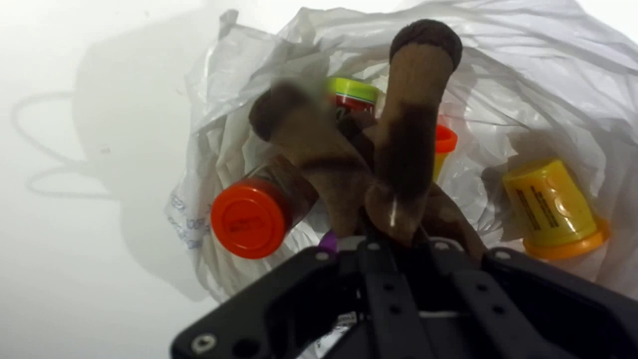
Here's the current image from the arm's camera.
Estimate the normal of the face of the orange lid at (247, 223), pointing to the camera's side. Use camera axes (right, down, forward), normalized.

x=-0.16, y=0.22, z=-0.96

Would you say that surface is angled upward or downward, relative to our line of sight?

Downward

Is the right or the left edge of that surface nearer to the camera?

The right edge

